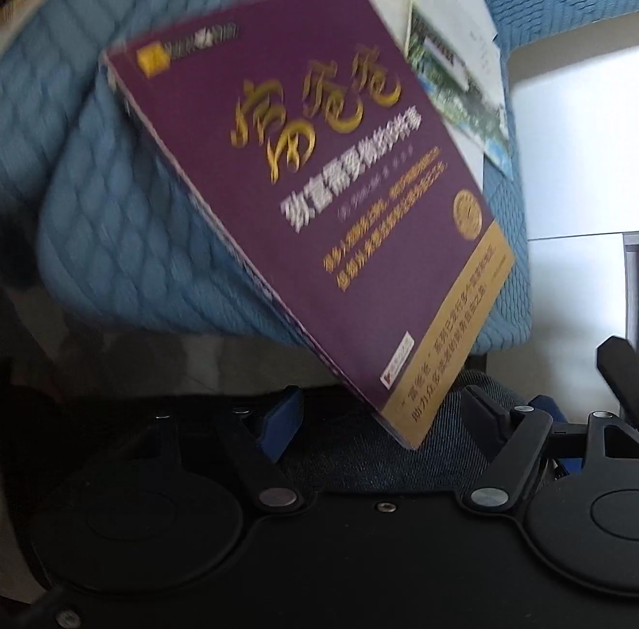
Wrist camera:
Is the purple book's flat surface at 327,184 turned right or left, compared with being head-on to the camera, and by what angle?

39° right.

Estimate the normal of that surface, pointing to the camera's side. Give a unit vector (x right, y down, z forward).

x=0.58, y=-0.02, z=-0.81

